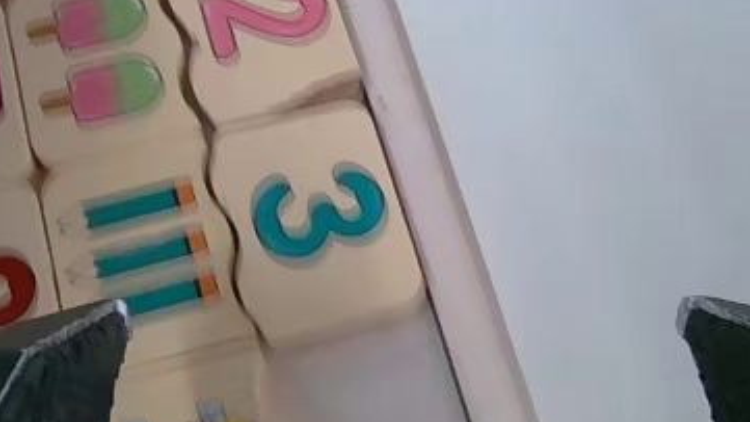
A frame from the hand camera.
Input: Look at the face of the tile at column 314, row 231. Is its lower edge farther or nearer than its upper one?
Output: Nearer
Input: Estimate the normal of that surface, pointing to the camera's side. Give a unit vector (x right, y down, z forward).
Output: x=0.10, y=-0.36, z=-0.93
